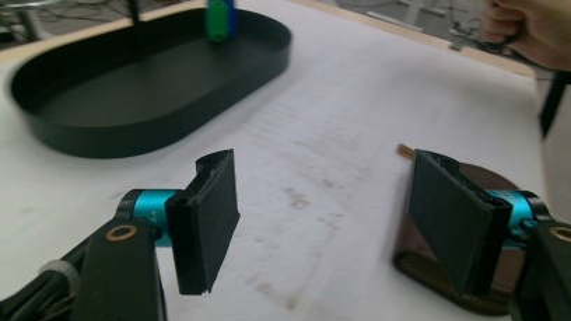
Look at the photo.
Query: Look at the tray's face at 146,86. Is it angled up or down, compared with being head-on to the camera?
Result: Up.
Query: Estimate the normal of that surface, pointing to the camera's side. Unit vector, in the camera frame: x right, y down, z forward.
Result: (0.11, -0.71, -0.69)
